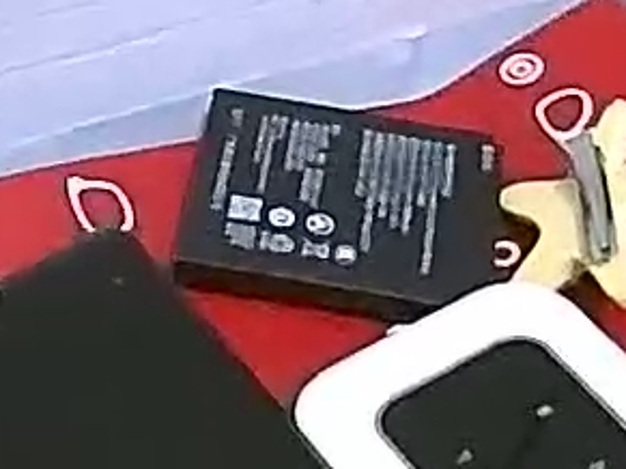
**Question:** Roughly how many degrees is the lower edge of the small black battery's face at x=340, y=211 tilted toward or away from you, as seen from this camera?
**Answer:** Toward me by 42°.

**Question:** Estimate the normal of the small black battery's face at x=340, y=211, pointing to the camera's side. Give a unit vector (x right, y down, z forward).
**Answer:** (0.11, -0.65, -0.75)

